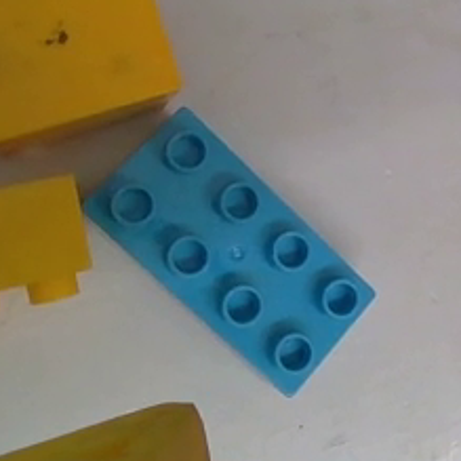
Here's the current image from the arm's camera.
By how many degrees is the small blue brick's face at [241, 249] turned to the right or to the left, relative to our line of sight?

to the right by 13°

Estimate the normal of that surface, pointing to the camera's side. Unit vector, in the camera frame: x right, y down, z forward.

x=0.21, y=0.00, z=-0.98

